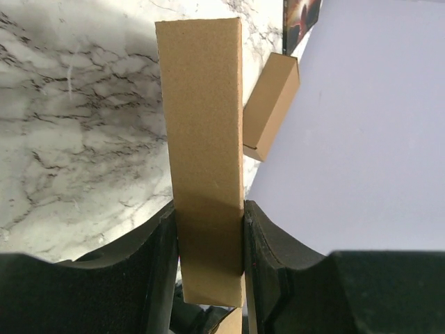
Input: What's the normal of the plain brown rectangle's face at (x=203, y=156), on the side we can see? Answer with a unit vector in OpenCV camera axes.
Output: (-0.09, 0.35, -0.93)
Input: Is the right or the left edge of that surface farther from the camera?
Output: Left
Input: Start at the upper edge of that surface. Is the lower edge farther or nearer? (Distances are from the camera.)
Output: Farther
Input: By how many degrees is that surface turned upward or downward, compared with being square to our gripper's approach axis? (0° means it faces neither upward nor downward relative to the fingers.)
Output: Up by 29 degrees
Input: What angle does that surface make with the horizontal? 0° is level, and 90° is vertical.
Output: 66 degrees
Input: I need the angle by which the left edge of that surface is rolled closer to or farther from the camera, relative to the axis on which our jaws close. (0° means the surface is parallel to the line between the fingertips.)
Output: Farther by 5 degrees
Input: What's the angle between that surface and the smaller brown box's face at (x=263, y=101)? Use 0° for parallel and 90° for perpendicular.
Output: 36 degrees
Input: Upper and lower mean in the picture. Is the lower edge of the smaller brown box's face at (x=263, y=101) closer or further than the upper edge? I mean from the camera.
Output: Closer
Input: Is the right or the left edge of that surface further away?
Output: Left
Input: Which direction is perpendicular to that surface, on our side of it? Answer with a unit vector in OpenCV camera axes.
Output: (-0.31, -0.23, -0.92)
